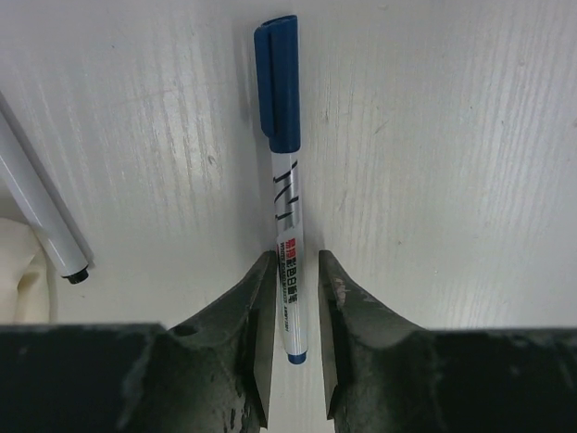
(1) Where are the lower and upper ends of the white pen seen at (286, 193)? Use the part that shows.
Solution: (297, 364) and (274, 16)
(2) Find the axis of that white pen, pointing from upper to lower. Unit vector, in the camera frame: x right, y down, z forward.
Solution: (0.06, 0.90, 0.44)
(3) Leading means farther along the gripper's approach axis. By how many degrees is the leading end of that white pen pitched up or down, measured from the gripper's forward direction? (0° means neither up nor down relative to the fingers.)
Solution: 65 degrees up
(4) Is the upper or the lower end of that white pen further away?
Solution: lower
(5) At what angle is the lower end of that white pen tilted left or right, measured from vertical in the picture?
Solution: 4 degrees right
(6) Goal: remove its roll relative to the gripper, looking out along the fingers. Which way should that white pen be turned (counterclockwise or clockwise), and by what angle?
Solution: turn it 2 degrees clockwise
